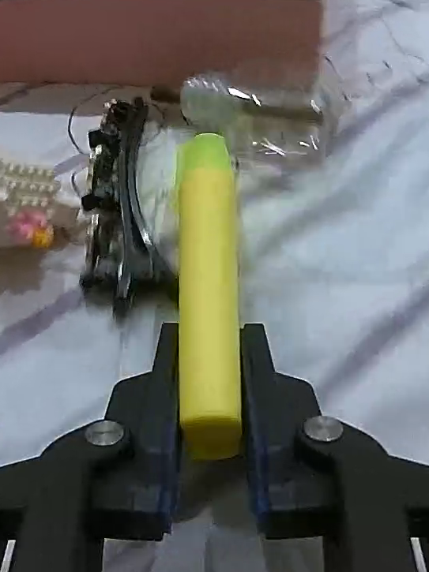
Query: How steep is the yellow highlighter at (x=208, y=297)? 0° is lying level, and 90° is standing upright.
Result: 4°
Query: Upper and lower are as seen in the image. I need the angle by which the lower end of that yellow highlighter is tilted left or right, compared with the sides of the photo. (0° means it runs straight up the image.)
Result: 0°
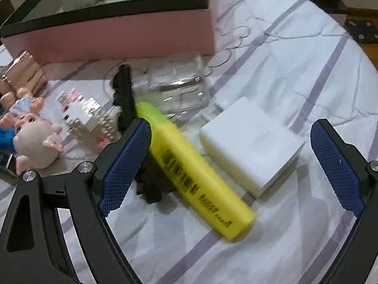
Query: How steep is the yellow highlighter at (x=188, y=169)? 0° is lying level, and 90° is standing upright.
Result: 2°
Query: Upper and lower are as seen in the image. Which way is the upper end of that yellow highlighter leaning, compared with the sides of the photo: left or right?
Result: left
